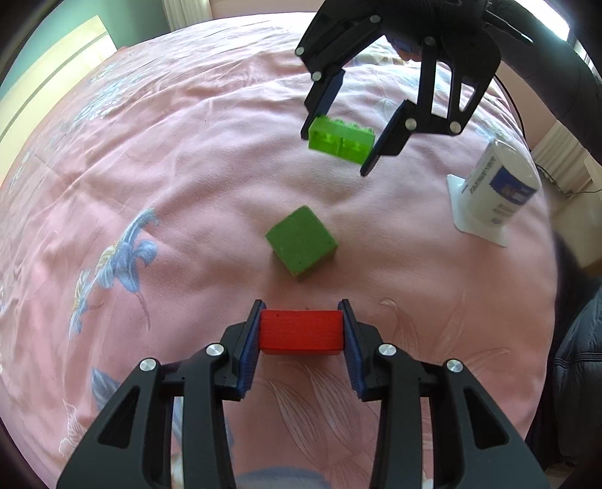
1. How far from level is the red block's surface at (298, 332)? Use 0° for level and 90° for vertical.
6°.
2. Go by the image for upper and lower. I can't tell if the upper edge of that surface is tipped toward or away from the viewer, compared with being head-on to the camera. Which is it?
Away from the viewer.
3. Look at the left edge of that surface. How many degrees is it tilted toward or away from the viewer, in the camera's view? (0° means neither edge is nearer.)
2° away from the viewer.
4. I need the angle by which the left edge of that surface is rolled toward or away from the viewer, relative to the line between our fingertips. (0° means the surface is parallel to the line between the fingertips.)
1° away from the viewer.
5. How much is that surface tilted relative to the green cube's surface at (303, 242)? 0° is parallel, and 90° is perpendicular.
11°.
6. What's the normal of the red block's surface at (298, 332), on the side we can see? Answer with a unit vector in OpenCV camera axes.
x=-0.02, y=-0.50, z=-0.87
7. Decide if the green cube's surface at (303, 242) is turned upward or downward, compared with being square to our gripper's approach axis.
Upward.
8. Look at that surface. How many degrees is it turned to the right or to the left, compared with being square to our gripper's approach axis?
5° to the left.
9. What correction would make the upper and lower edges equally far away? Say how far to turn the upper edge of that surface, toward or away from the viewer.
Turn it 20° toward the viewer.
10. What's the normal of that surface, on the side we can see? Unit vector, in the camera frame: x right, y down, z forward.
x=-0.07, y=-0.33, z=-0.94
